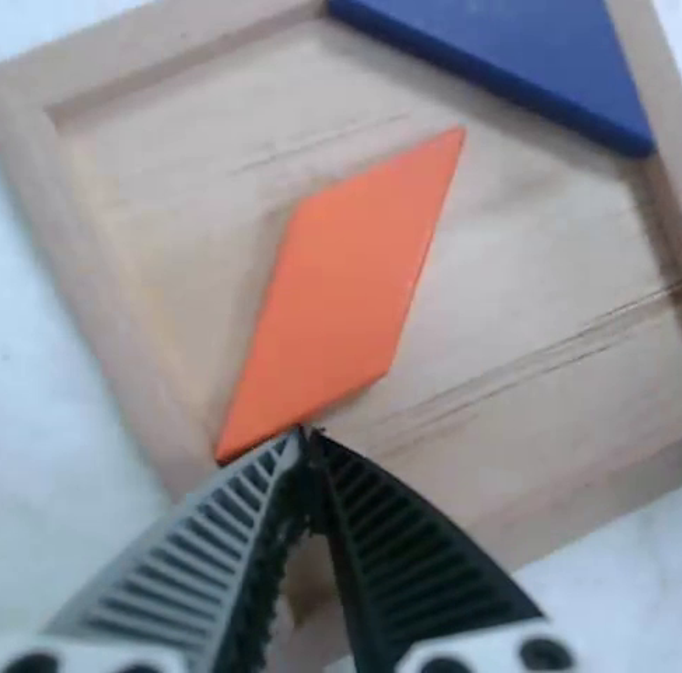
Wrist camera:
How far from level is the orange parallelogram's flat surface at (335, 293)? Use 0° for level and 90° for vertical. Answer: 2 degrees
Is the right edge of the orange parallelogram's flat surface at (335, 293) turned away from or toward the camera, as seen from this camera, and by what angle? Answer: 3 degrees away
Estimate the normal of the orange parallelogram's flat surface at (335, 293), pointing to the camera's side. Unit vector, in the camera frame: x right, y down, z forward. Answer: x=0.07, y=0.02, z=-1.00
